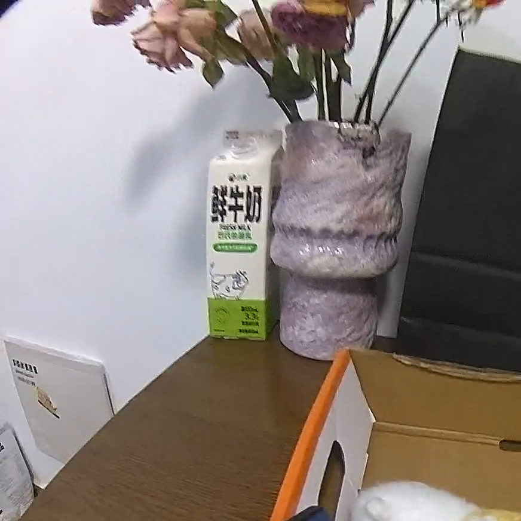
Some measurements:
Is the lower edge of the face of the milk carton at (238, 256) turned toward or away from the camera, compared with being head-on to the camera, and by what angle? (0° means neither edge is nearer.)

14 deg away

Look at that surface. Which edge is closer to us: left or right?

right

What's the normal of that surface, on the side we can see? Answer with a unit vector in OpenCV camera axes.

x=-0.29, y=0.24, z=-0.93

